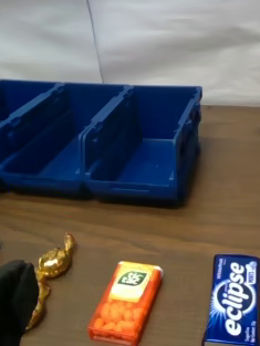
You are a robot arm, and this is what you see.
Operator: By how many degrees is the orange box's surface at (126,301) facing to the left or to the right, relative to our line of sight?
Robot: Left by 12 degrees.
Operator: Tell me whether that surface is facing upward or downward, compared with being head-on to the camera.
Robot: Up.
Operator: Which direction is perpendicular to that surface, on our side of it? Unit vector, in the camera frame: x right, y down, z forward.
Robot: [-0.14, -0.82, -0.55]
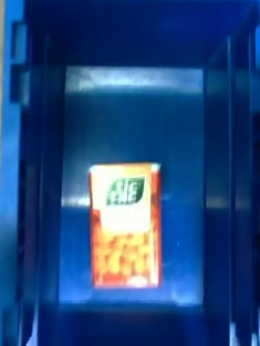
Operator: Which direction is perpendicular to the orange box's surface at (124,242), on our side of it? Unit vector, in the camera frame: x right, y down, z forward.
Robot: [-0.04, 0.06, -1.00]
